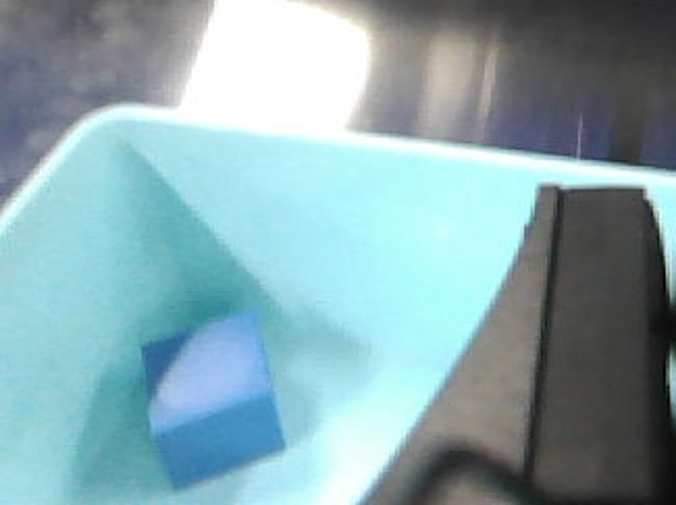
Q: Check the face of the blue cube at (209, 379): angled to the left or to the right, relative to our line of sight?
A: Left
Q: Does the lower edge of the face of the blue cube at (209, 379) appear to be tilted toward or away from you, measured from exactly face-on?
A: Toward
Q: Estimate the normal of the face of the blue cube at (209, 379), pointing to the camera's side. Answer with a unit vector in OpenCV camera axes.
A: (-0.14, -0.64, -0.75)
